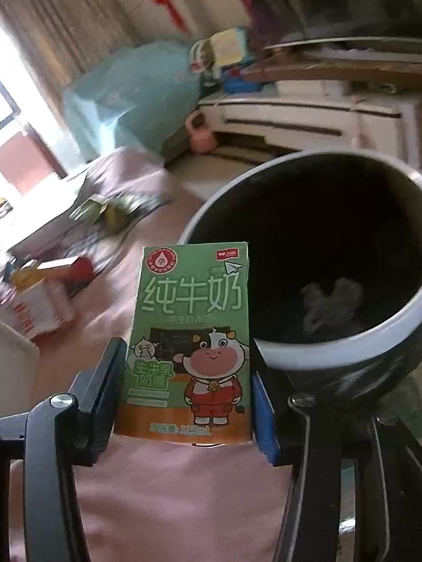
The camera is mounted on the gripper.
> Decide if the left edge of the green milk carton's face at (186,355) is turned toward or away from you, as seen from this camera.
away
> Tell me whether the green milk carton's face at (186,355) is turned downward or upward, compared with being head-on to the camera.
up
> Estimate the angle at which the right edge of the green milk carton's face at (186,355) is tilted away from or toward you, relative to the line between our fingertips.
toward by 10°
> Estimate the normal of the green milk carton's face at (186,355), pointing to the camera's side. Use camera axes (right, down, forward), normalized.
x=-0.08, y=-0.54, z=-0.84
